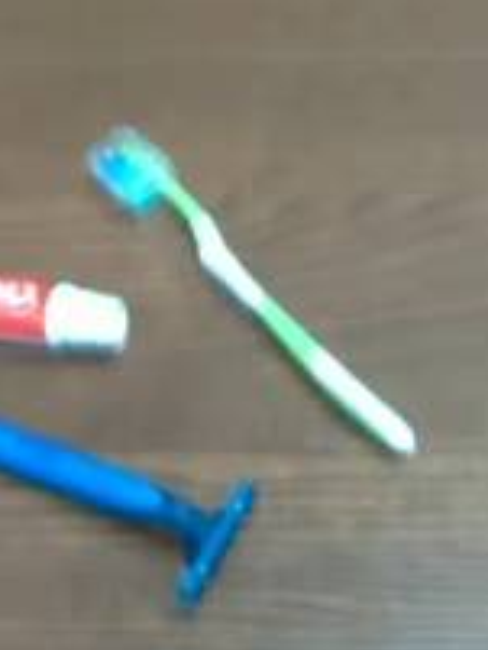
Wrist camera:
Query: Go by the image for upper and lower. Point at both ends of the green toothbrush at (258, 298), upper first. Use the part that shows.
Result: (107, 137) and (409, 457)
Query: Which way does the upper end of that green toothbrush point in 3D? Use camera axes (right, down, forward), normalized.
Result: x=-0.56, y=-0.61, z=0.56
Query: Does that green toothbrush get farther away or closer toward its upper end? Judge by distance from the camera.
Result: Farther away.
